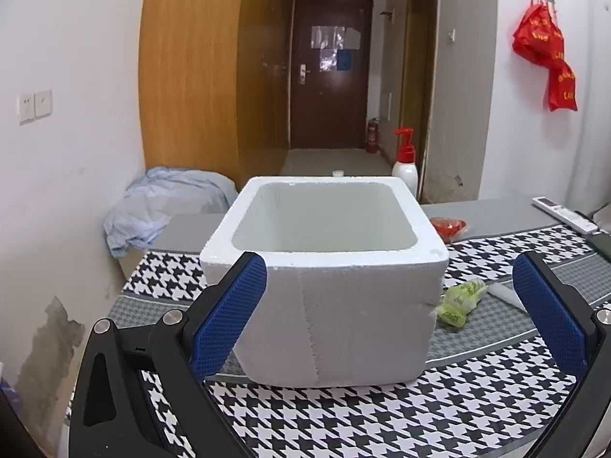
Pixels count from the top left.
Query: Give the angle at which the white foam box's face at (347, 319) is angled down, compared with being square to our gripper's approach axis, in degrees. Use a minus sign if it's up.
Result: 3
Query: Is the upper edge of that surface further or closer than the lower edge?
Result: closer
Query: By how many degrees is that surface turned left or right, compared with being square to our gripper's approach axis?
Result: 11 degrees right
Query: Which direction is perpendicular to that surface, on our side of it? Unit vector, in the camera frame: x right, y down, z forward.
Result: x=-0.06, y=0.50, z=-0.87
